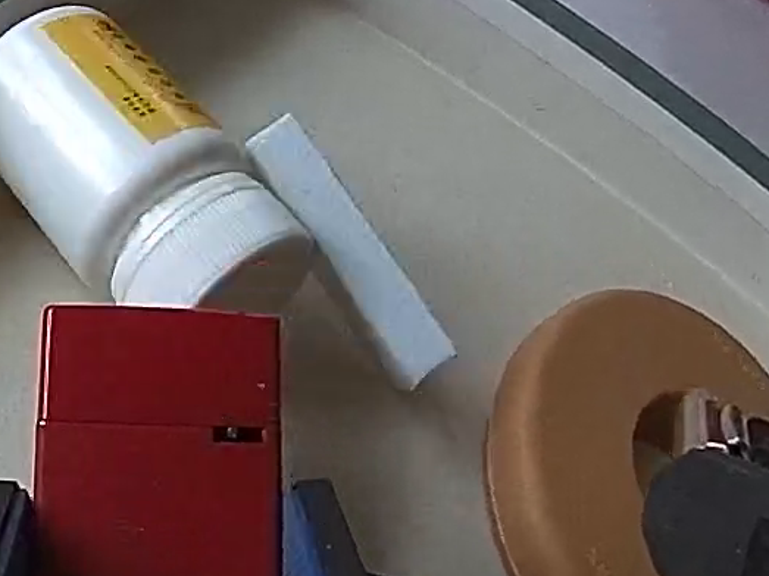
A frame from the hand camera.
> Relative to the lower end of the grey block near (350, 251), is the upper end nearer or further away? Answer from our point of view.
further away
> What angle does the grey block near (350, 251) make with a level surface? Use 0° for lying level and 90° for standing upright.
9°
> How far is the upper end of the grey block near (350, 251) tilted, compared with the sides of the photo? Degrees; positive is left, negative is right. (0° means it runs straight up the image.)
34
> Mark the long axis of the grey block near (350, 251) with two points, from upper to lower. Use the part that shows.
(265, 127) and (432, 377)
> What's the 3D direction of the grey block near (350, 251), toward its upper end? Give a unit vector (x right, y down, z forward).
(-0.55, -0.82, 0.13)
